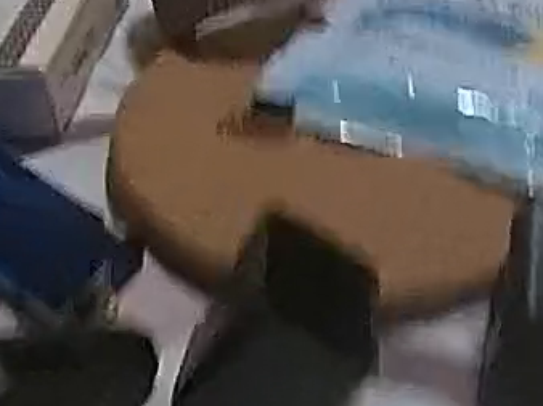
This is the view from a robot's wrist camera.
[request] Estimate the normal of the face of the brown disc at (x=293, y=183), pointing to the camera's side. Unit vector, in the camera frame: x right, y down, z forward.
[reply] x=0.06, y=-0.73, z=-0.69
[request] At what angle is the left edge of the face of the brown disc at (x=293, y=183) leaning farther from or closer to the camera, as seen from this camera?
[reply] 7 deg closer to the camera
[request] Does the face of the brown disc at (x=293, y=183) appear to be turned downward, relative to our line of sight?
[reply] No
